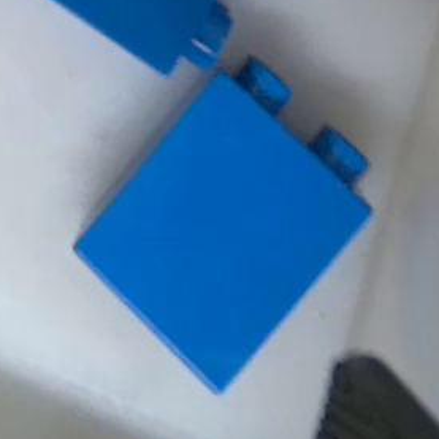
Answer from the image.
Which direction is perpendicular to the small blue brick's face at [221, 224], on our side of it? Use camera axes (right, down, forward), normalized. [0.02, 0.26, -0.97]
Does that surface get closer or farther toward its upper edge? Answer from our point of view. Closer
